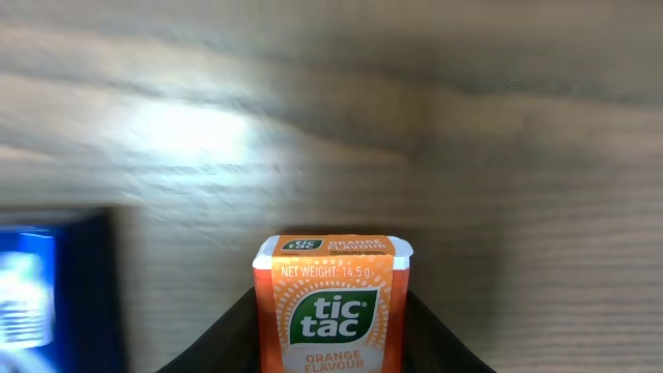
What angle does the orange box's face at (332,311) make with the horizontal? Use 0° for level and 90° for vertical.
1°
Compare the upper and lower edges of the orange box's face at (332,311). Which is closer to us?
the upper edge
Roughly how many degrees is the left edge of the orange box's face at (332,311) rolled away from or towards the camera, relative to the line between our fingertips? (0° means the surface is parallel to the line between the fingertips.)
towards the camera by 7°
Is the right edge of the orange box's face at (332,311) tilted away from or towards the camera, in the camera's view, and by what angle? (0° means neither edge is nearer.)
away from the camera by 5°
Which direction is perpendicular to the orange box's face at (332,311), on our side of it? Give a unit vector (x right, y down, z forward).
[0.08, 0.17, -0.98]
